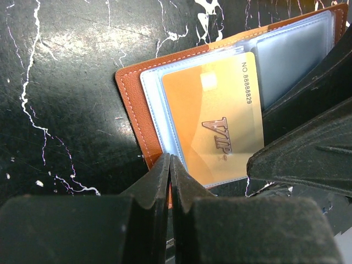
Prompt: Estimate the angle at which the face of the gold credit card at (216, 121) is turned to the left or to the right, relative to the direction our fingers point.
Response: 2 degrees left

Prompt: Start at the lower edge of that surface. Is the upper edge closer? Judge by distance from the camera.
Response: yes

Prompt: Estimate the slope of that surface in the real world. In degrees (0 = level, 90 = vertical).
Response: 31 degrees

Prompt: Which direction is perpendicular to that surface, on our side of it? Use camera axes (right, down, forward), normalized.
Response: [-0.02, 0.40, -0.92]

